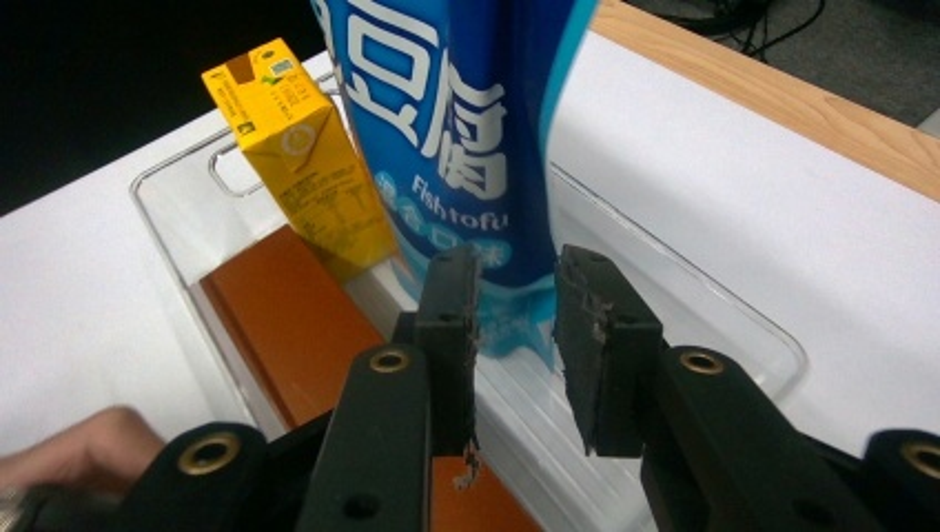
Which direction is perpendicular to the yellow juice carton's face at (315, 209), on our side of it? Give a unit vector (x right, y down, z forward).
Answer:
x=0.54, y=0.66, z=-0.52
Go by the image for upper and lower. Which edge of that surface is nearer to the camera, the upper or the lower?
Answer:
upper
